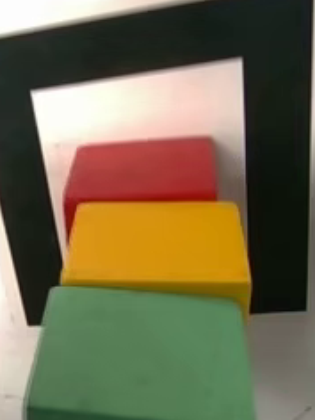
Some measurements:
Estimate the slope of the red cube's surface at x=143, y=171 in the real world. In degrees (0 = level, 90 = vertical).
89 degrees.

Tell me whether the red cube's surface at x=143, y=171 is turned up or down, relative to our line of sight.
Up.

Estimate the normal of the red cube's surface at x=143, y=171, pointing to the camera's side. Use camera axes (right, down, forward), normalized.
(-0.04, -0.90, -0.44)

